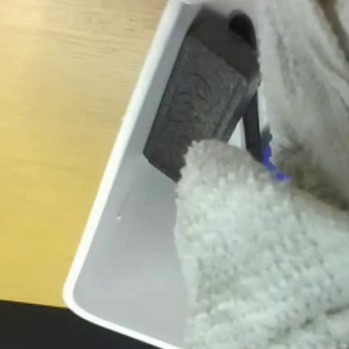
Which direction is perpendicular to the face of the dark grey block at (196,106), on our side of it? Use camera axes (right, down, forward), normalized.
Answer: [-0.33, 0.66, -0.67]
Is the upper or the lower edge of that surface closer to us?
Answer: Upper
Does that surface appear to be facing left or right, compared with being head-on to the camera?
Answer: Left
